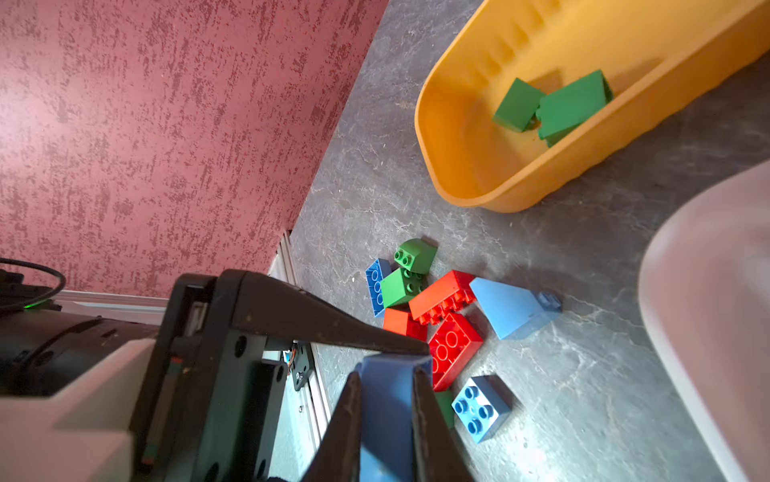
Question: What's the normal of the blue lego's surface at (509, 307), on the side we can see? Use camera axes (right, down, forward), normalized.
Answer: [-0.78, -0.21, -0.59]

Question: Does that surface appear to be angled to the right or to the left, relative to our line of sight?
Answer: left

